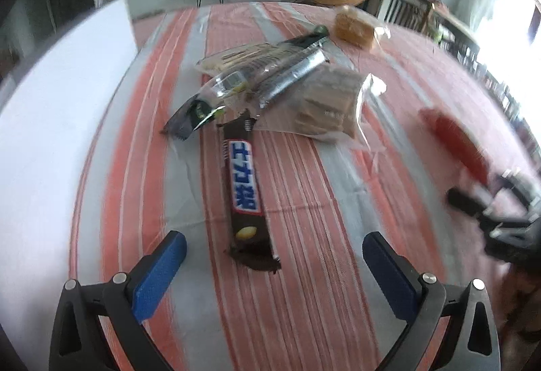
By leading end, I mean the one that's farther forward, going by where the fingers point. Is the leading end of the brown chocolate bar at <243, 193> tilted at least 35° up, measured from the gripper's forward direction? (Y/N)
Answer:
Y
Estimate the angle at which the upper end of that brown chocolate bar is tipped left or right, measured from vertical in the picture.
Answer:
left by 6°
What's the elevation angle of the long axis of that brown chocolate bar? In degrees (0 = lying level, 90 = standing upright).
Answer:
2°
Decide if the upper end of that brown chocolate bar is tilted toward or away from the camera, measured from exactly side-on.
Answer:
away from the camera
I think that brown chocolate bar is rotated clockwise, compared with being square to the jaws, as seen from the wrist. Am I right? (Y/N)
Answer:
N
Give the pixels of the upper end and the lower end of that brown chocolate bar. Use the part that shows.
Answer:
<236, 111> and <254, 275>
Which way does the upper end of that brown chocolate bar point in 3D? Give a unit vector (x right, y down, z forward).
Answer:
[-0.15, -0.90, 0.41]
